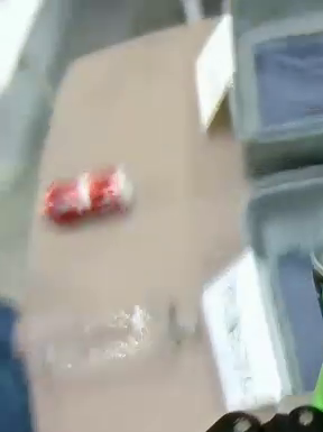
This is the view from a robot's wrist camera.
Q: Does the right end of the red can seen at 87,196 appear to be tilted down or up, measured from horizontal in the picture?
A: up
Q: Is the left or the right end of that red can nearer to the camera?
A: right
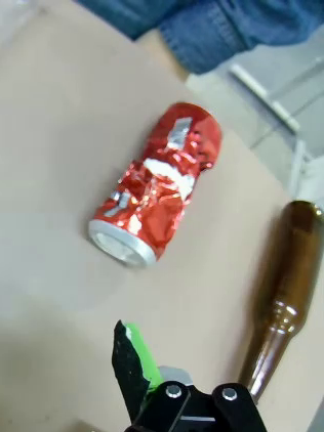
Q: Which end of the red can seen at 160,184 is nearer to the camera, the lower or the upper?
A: lower
